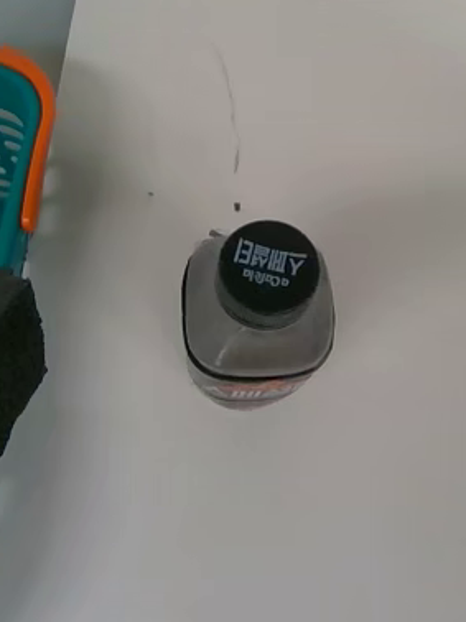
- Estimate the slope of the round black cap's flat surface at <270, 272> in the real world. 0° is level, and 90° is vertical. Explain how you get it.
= Normal (right, down, forward): [0.03, -0.29, -0.96]
Up: [0.04, -0.27, -0.96]
Result: 1°.
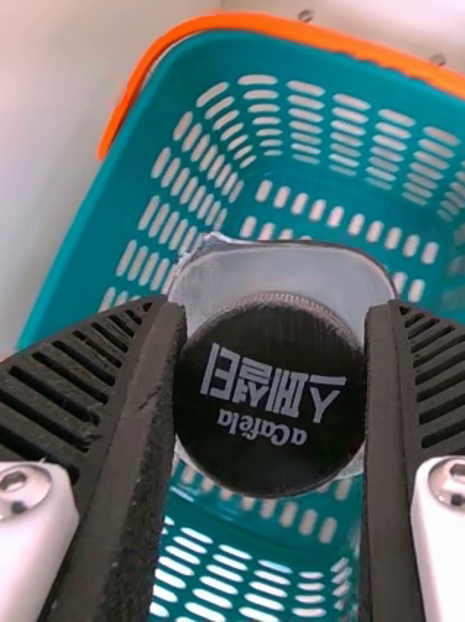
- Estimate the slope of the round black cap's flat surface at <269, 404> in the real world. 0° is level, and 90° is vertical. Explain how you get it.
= Normal (right, down, forward): [-0.13, 0.15, -0.98]
Up: [-0.17, -0.09, -0.98]
Result: 14°.
